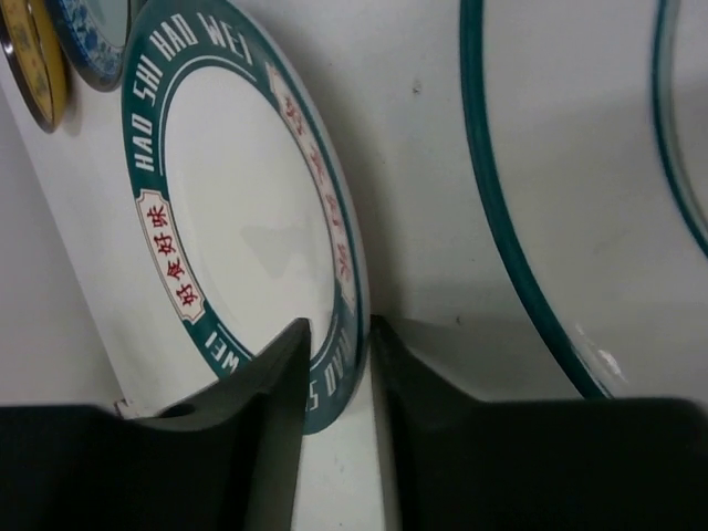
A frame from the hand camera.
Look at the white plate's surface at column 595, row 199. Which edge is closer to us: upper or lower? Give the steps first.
Normal (right, down, forward): [-0.72, 0.31, -0.62]
Result: Upper.
